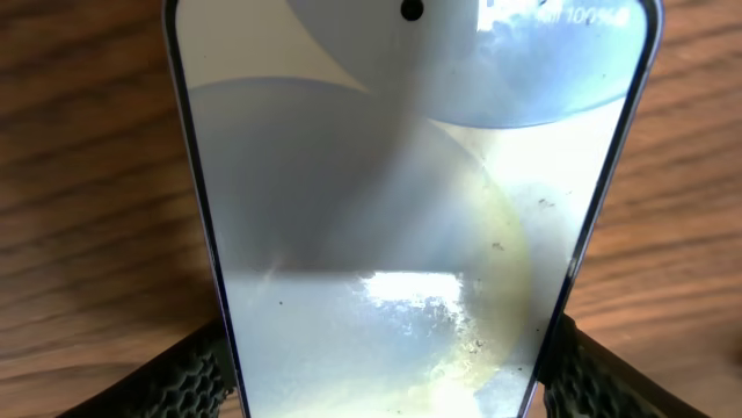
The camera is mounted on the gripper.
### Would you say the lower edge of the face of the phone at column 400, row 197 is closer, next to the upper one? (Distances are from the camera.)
Nope.

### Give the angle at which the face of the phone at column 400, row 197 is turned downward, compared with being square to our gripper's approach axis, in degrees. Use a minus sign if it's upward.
0

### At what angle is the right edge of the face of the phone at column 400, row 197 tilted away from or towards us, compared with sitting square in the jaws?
3 deg away from us.

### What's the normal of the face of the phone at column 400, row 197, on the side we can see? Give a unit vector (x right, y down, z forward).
[0.04, 0.44, -0.90]

